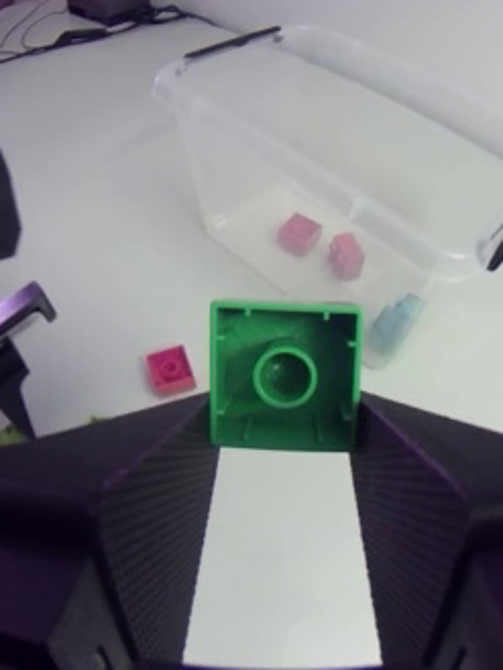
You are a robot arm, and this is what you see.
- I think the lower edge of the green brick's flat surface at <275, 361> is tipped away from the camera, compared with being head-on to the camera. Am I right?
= yes
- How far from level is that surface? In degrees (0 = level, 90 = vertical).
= 39 degrees
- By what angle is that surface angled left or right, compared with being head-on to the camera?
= left by 1 degree
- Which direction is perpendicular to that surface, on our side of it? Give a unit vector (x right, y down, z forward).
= [-0.08, 0.12, -0.99]
